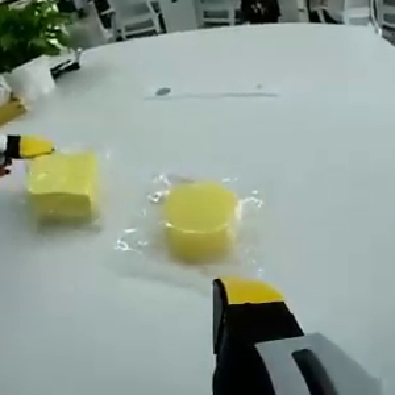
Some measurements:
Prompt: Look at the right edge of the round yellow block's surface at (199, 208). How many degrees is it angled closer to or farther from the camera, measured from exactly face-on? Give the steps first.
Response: Normal (right, down, forward): [-0.16, -0.65, -0.74]
Result: closer by 11 degrees

